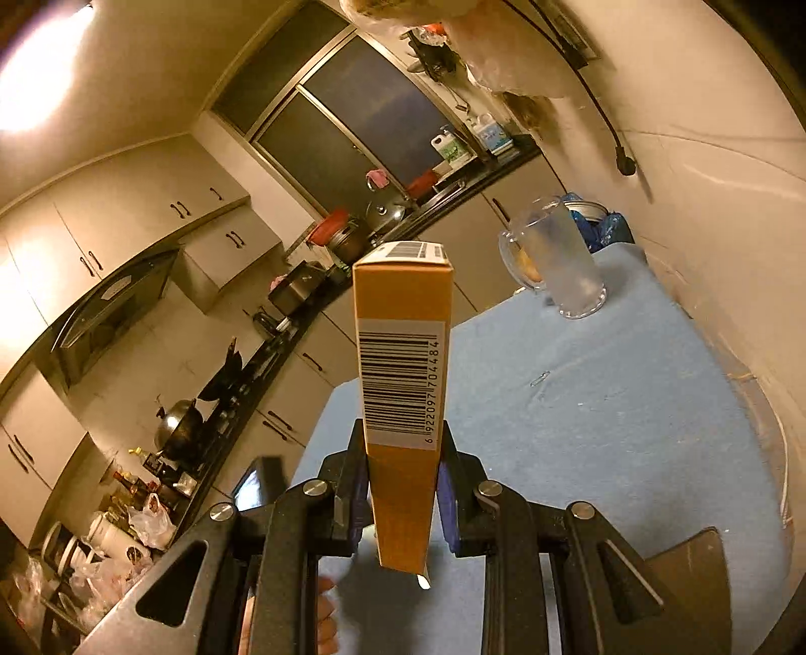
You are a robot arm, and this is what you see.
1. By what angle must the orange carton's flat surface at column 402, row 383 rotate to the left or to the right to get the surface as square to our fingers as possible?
turn it 8° to the right
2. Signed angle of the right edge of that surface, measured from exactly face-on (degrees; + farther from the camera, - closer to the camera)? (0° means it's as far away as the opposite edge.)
-8
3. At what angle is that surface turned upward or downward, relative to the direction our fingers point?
11° downward
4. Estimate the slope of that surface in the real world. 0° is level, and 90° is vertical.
82°
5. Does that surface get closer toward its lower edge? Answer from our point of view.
no
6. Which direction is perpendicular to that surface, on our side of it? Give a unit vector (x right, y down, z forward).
x=-0.11, y=0.37, z=-0.92
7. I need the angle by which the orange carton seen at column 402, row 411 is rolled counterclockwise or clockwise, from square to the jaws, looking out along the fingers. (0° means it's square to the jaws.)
1° counterclockwise
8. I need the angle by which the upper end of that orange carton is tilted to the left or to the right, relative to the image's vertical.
1° to the left
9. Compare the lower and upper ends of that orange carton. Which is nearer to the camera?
the upper end
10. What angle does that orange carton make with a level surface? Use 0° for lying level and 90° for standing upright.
51°
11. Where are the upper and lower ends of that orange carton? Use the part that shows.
column 400, row 241 and column 403, row 579
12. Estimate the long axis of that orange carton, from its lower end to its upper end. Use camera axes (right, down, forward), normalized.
x=-0.01, y=-0.93, z=-0.36
